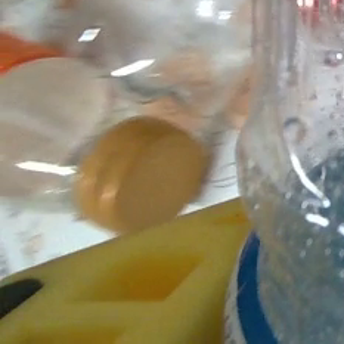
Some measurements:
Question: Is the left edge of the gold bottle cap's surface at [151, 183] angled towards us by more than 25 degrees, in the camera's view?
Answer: yes

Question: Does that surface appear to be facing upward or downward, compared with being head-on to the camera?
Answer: down

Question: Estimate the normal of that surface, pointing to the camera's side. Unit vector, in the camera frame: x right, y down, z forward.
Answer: x=0.62, y=0.33, z=-0.71

